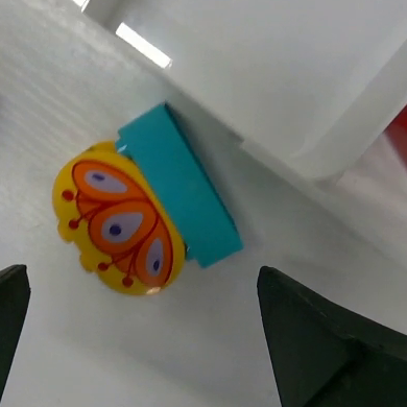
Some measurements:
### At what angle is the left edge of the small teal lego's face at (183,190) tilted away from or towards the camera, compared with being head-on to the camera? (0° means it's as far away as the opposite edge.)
2° towards the camera

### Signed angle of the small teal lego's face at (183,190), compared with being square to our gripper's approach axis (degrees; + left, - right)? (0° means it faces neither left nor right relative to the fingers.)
1

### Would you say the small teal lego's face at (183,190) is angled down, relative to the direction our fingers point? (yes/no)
No

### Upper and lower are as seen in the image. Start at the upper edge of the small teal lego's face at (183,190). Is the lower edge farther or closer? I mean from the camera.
Farther

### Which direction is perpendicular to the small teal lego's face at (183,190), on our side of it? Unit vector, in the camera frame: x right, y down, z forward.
(0.09, 0.26, -0.96)

